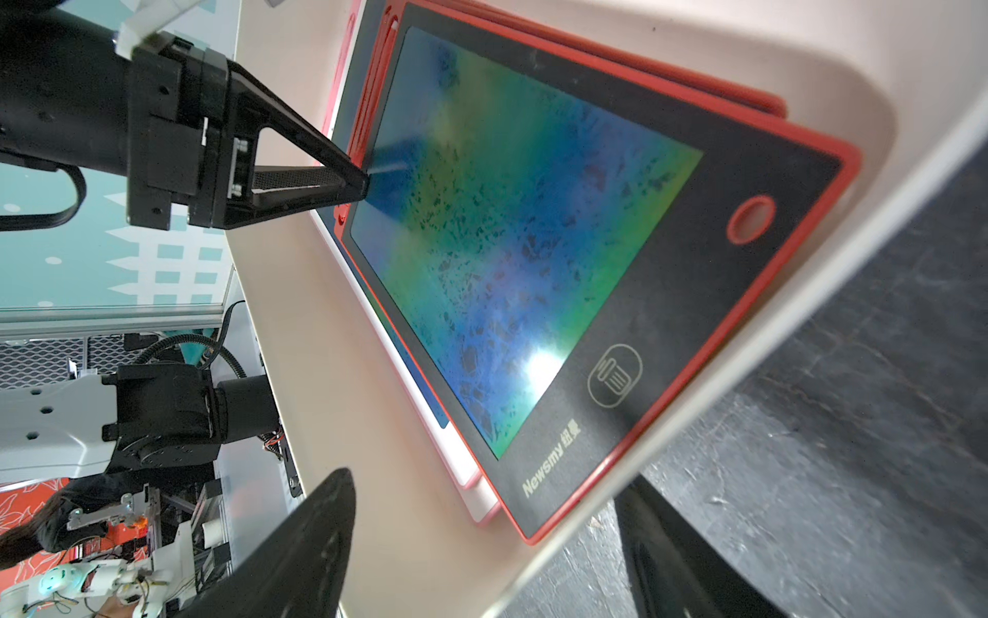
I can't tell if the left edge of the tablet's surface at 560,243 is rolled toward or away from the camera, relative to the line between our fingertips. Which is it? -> away
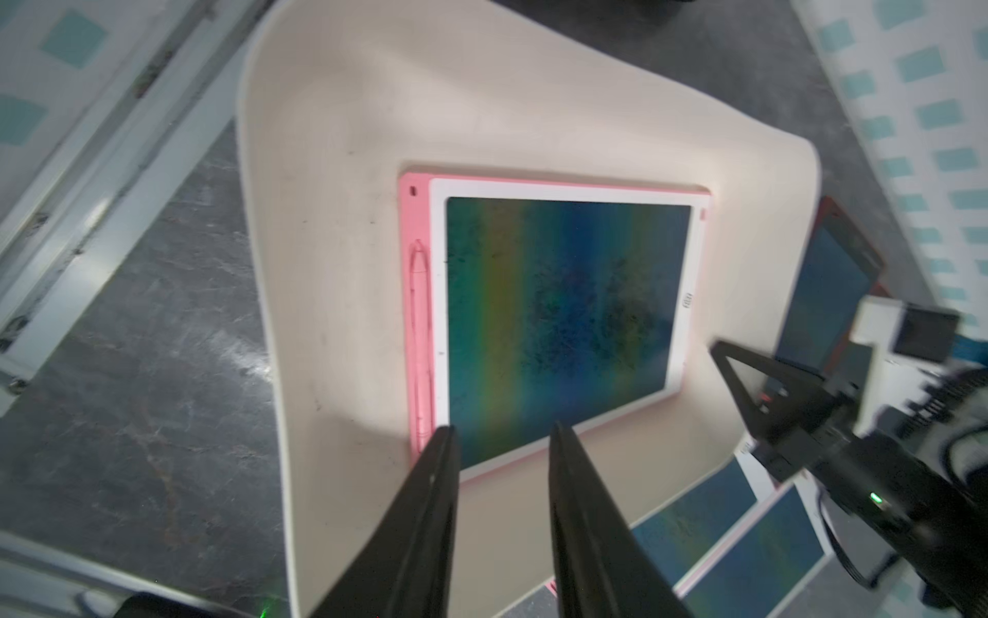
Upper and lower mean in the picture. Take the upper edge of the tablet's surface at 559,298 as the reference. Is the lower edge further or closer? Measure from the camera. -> further
